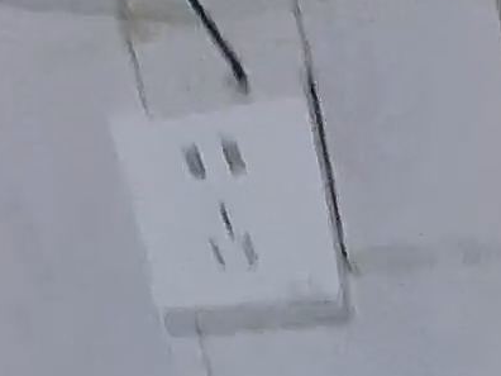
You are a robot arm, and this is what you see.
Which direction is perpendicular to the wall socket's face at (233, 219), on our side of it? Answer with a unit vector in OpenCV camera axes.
(-0.42, 0.15, -0.90)

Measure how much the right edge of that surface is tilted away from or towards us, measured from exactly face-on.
towards by 26 degrees

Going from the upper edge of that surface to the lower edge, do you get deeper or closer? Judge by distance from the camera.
deeper

